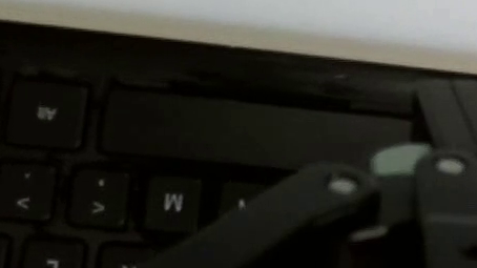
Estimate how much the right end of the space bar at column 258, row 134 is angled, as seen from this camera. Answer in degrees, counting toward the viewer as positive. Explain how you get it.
Ends: right column 409, row 148; left column 103, row 121
Axis, left to right (right, down, forward): x=0.99, y=0.09, z=0.07
Result: -6
